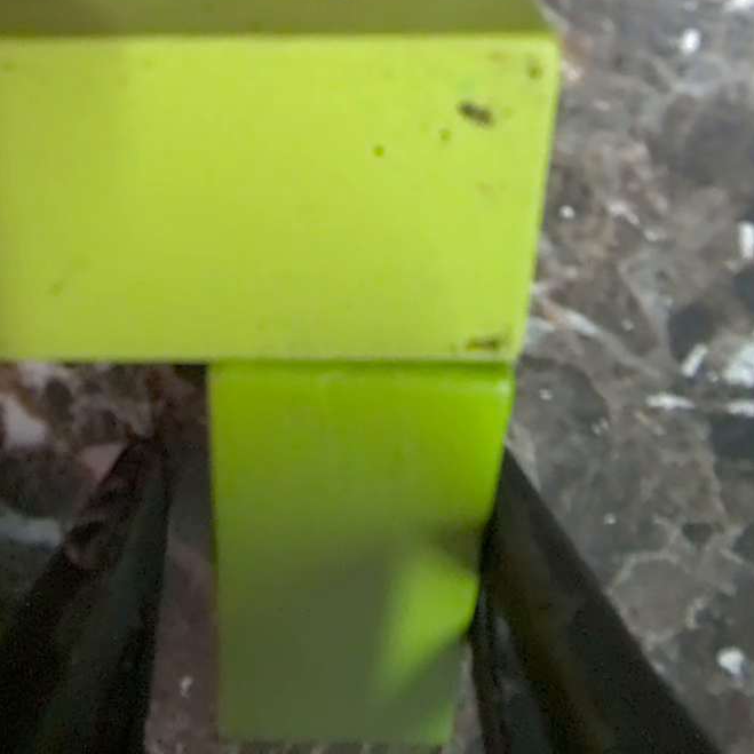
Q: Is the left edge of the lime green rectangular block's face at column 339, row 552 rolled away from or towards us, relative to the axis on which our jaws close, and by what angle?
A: 0 degrees.
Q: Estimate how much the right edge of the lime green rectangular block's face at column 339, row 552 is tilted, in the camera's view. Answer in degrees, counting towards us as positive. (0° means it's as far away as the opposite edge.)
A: -2
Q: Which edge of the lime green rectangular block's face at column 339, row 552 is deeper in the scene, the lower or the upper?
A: Lower.
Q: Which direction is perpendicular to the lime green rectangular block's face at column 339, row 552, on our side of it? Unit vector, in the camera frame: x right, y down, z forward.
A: (0.06, 0.70, -0.71)
